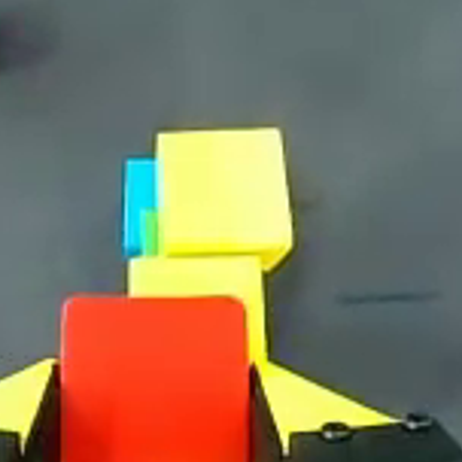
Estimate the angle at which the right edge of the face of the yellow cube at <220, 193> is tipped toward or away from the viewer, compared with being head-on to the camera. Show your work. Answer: Normal (right, down, forward): x=0.10, y=-0.27, z=-0.96
Result: 5 deg away
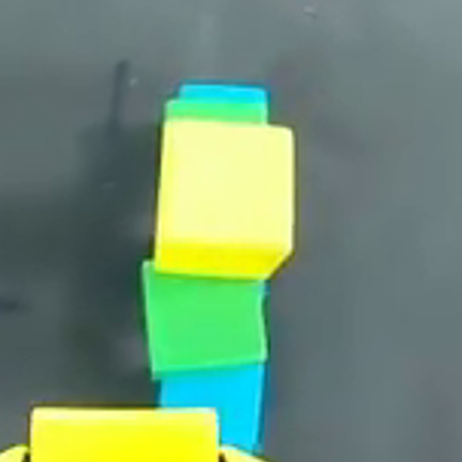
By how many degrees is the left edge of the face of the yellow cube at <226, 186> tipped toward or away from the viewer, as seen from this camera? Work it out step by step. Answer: Normal (right, down, forward): x=0.11, y=-0.28, z=-0.95
Result: 6 deg toward
